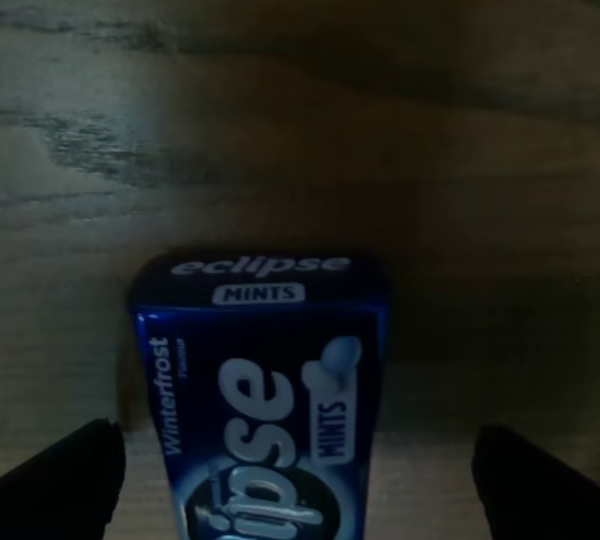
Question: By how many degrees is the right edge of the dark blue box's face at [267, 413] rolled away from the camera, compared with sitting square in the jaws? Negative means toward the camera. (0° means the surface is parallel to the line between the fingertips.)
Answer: 0

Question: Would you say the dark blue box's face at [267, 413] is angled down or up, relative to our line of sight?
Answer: Down

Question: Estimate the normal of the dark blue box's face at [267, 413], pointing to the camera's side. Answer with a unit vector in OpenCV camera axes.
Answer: (-0.02, 0.34, -0.94)

